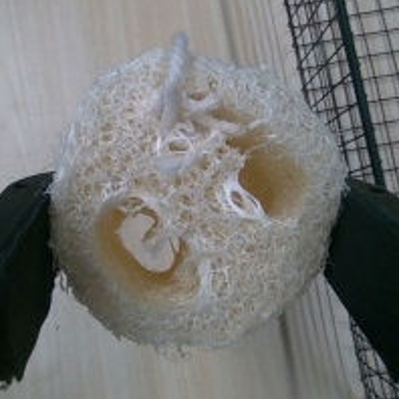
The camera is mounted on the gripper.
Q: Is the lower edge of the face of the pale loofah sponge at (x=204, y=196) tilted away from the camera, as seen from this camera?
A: yes
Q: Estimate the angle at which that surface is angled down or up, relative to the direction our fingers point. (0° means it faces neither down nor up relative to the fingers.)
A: 13 degrees up
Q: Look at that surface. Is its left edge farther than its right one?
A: no
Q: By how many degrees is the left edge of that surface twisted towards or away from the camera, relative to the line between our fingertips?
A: 2 degrees towards
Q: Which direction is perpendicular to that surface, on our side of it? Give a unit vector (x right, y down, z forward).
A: (0.15, 0.15, -0.98)
